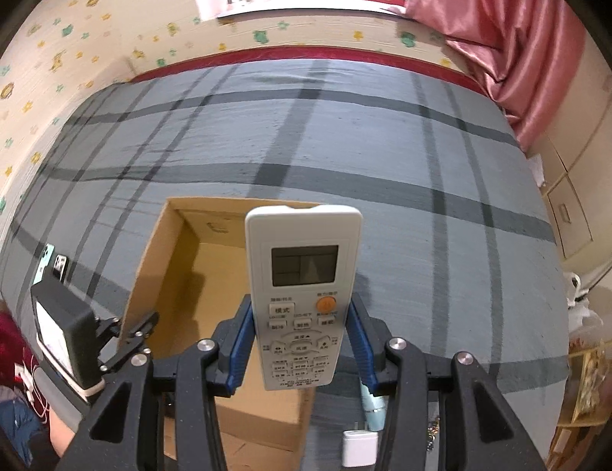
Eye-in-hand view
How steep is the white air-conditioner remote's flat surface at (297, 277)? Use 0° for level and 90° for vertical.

49°

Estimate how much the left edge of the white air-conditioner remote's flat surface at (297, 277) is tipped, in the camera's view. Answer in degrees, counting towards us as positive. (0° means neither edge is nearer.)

6

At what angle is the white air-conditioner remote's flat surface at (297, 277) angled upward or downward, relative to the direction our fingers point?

down by 6°

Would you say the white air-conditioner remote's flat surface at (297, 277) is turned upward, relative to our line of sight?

no

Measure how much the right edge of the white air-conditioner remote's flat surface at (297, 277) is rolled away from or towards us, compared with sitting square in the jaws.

away by 6°

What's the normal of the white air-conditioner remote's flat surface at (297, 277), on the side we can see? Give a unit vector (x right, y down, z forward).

[0.13, 0.34, -0.93]

